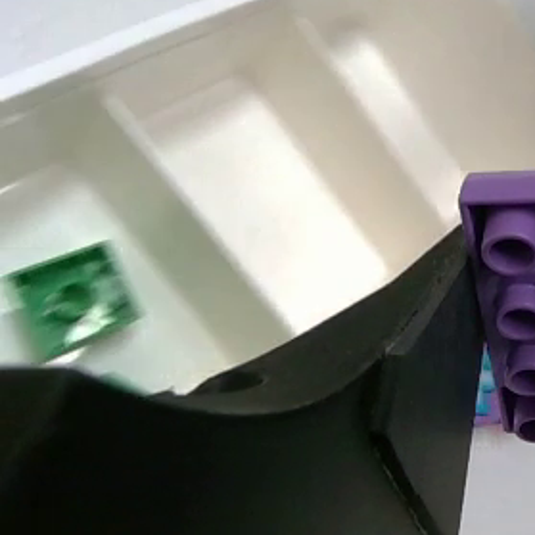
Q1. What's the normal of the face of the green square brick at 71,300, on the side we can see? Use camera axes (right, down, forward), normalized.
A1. [0.29, -0.16, -0.94]

